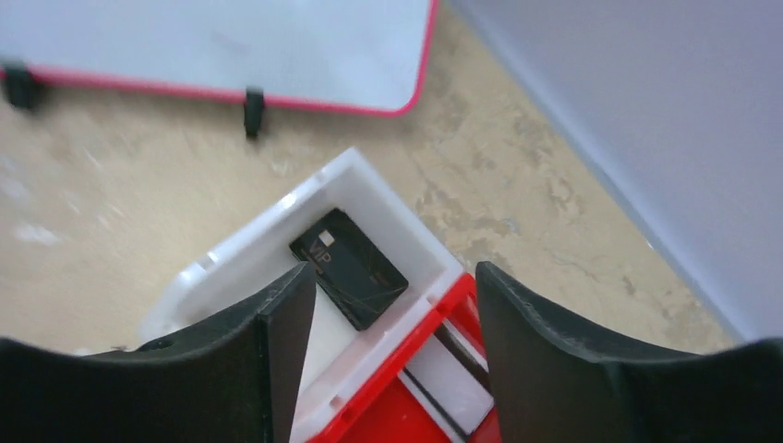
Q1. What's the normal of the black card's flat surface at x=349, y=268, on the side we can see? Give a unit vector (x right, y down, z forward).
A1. [0.27, -0.26, -0.93]

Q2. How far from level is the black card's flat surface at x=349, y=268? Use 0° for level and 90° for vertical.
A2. 3 deg

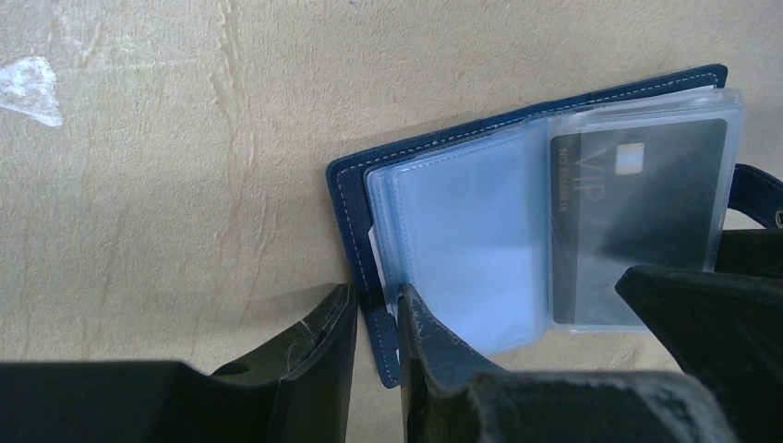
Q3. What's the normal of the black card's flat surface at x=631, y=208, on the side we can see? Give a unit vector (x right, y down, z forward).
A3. [-0.23, 0.40, -0.89]

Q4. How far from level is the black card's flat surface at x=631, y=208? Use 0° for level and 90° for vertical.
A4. 29 deg

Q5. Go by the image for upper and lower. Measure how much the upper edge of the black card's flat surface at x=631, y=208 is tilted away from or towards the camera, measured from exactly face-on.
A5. 23 deg towards

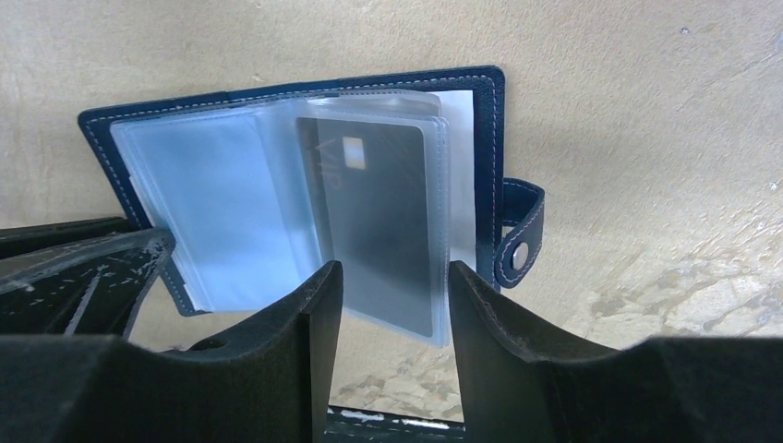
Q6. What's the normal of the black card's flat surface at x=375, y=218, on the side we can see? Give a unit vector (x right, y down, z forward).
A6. [-0.42, 0.43, -0.80]

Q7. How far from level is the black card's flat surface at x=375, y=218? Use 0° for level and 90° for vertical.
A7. 22 deg

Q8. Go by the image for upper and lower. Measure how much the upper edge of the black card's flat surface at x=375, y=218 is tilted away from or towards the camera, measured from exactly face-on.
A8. 29 deg towards

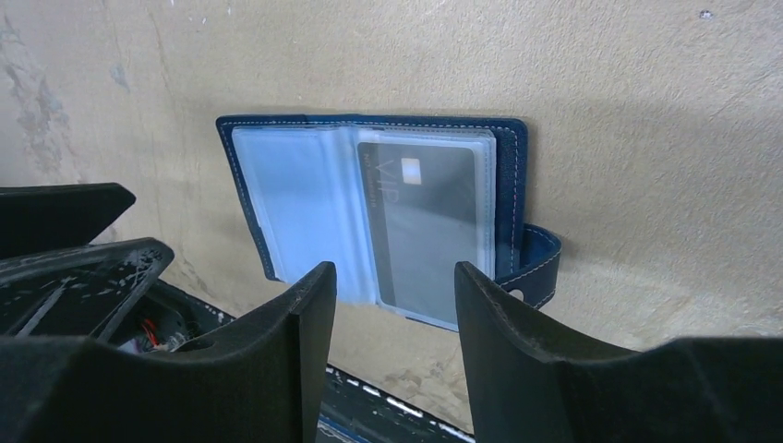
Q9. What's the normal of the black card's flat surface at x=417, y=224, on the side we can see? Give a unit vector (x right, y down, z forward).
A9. [-0.51, 0.43, -0.74]

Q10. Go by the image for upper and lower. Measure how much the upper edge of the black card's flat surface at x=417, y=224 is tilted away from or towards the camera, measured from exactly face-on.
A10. 30 deg towards

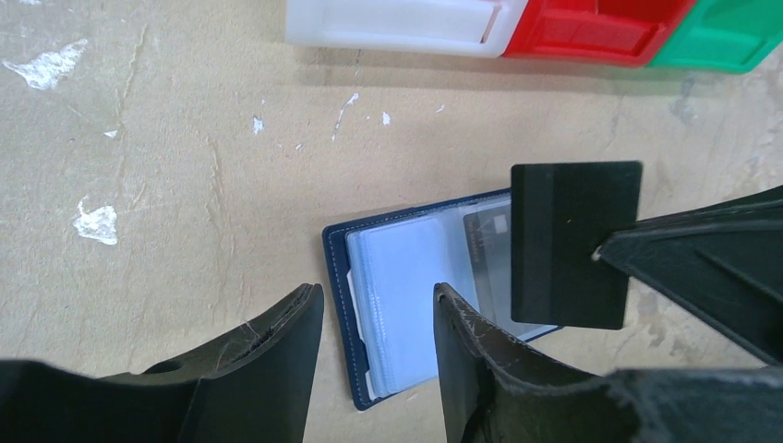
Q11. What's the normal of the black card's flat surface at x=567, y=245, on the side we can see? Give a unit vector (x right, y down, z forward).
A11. [-0.31, 0.33, -0.89]

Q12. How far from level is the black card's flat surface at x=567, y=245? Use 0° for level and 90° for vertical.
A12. 44 deg

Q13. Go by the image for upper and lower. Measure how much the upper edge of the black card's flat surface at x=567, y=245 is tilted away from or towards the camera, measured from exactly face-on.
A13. 22 deg towards

